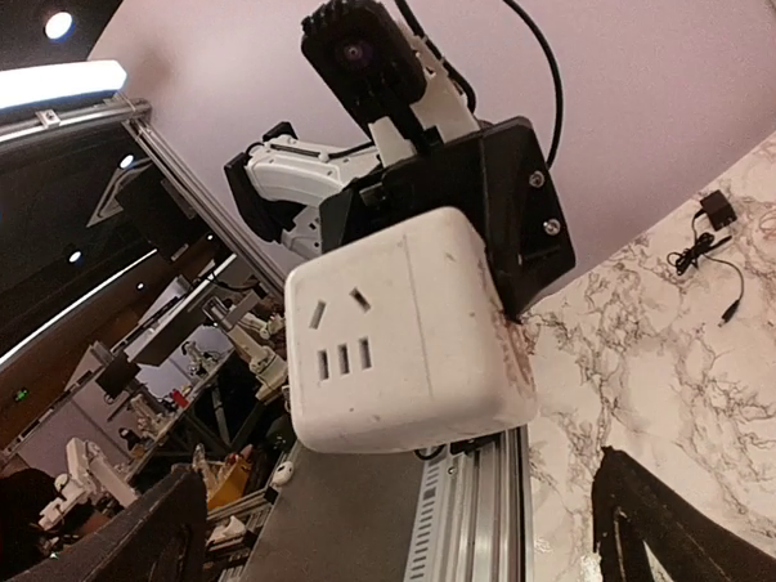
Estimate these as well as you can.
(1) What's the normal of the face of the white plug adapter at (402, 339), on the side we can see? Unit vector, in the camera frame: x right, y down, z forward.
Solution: [-0.45, -0.31, -0.84]
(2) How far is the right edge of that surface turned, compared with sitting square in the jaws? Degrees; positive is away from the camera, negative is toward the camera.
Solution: -26
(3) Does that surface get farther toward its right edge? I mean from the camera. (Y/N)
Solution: N
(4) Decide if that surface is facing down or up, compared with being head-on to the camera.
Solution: Up
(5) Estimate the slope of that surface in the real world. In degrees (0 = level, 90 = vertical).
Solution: 45°
